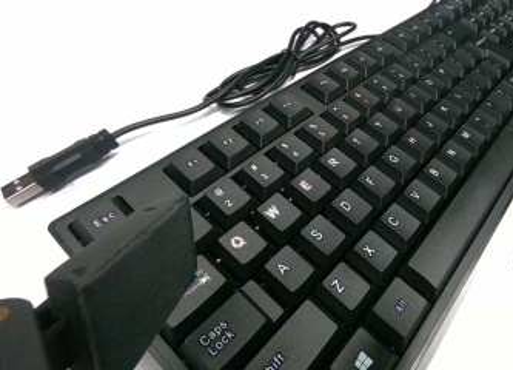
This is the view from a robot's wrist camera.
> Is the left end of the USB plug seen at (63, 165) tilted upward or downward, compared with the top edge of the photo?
Down
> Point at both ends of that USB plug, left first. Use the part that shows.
(6, 200) and (112, 135)
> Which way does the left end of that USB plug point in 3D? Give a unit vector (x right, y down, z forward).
(-0.71, 0.63, -0.31)
